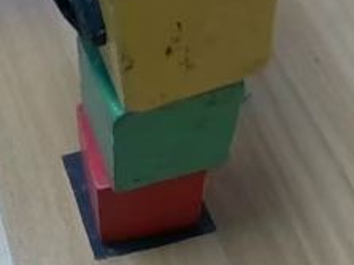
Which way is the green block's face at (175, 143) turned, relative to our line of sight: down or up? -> down
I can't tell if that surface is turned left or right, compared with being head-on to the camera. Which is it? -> right
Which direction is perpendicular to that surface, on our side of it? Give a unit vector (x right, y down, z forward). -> [0.33, 0.72, -0.61]
